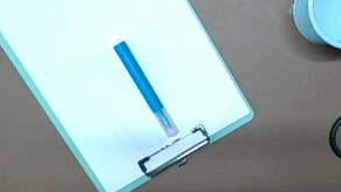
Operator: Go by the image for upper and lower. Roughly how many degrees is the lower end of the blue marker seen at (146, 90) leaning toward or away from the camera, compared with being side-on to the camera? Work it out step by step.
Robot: Ends: lower (174, 135); upper (118, 43)
Axis, upper to lower (right, down, forward): (0.51, 0.85, 0.13)
Result: Away by 5°
